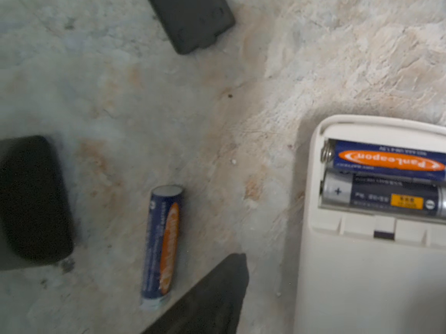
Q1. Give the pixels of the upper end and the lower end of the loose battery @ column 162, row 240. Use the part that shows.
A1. column 168, row 185 and column 156, row 301

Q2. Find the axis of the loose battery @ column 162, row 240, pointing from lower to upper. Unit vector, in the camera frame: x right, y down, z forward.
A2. (0.09, -0.94, -0.33)

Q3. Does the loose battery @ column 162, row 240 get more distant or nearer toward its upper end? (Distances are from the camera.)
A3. nearer

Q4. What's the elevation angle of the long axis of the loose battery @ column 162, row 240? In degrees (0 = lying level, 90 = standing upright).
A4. 0°

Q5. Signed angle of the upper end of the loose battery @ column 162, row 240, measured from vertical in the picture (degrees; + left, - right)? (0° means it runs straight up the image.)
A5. -6

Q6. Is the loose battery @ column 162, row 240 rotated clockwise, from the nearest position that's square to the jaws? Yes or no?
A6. yes

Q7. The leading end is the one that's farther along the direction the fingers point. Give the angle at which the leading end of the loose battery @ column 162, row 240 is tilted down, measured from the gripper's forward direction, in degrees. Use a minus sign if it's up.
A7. -70

